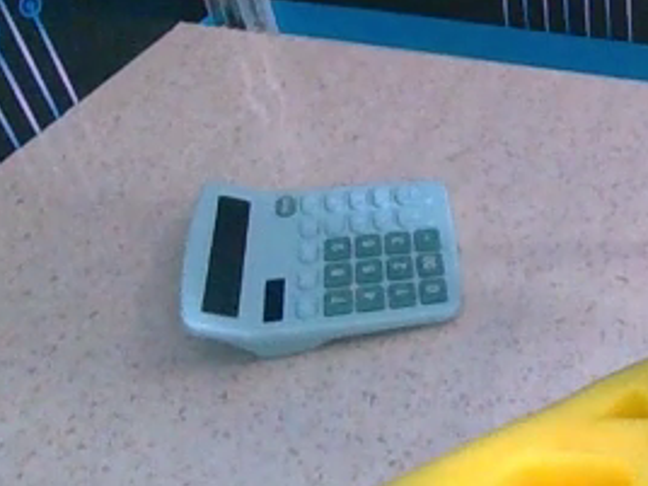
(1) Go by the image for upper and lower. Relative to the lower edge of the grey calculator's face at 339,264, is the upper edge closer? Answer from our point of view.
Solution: No
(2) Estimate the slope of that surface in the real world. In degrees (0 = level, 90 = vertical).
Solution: 8 degrees
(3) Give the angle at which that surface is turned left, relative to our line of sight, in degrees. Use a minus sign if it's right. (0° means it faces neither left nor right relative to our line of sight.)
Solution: 7
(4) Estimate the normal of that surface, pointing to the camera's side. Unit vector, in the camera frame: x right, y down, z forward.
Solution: (-0.09, -0.72, -0.69)
